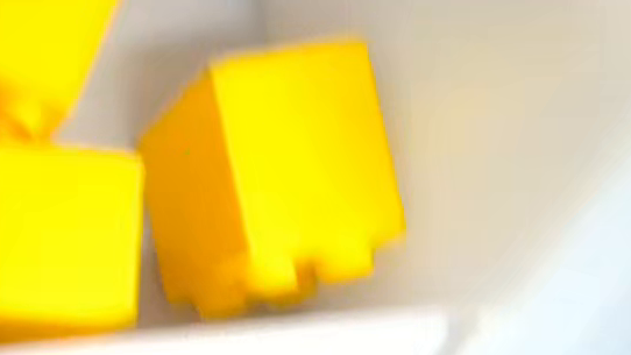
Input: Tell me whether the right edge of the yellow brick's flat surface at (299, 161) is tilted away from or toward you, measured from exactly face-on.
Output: away
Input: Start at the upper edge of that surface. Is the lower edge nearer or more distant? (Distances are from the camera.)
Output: nearer
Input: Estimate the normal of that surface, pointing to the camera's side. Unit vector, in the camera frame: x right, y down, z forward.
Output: [0.54, -0.34, -0.77]
